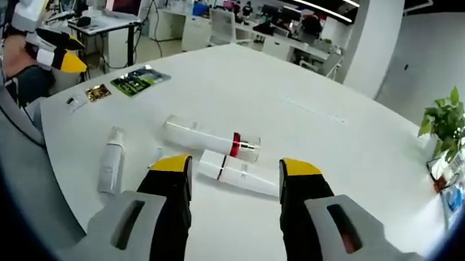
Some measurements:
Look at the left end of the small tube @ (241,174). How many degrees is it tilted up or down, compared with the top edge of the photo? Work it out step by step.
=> Ends: left (200,159); right (282,185)
Result: 18° up
